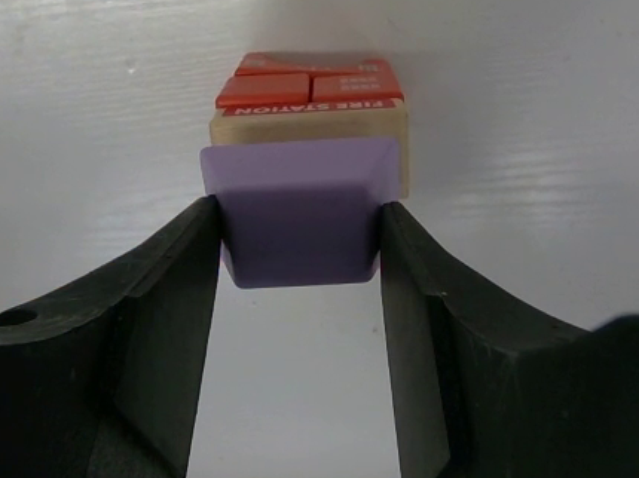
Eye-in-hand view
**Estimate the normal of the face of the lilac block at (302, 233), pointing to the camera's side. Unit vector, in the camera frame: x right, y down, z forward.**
[-0.05, 0.46, -0.89]

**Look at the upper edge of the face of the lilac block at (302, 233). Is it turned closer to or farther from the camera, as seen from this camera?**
closer

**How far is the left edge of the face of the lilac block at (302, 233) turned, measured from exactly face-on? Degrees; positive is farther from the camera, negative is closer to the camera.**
5

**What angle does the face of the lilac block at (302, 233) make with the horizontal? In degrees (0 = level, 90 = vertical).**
2°

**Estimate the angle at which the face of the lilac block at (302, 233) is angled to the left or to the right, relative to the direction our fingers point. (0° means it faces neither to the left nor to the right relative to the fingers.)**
left by 2°

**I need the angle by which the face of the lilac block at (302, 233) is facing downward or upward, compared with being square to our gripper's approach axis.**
up by 32°

